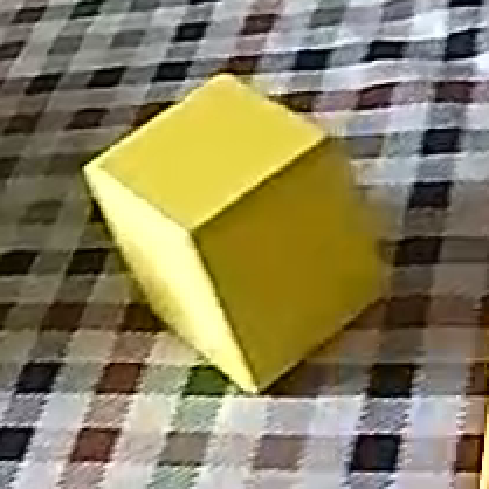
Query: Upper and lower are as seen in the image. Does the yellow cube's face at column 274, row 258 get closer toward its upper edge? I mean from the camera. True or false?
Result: true
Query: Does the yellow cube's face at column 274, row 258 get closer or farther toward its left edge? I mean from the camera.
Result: closer
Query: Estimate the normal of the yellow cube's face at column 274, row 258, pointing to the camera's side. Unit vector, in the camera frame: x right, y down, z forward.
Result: [0.55, 0.33, -0.77]
